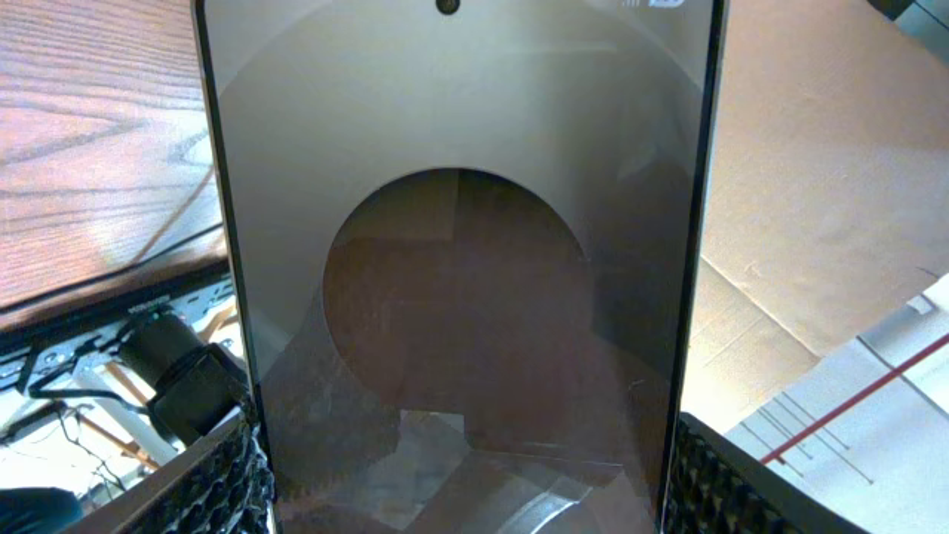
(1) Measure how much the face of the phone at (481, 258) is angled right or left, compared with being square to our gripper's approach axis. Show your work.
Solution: Normal (right, down, forward): (-0.04, 0.28, -0.96)
Fingers: (0.01, -0.44, 0.90)
Result: 2 deg left
